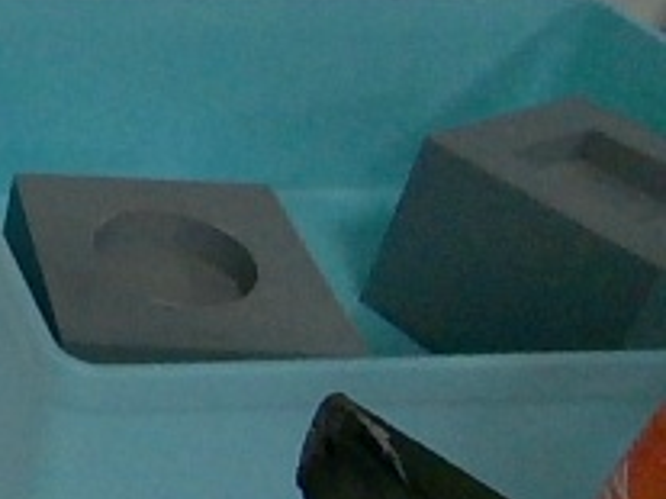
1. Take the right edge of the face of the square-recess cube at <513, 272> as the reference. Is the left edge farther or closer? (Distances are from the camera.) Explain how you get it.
Normal (right, down, forward): (-0.63, 0.23, -0.75)
Result: farther
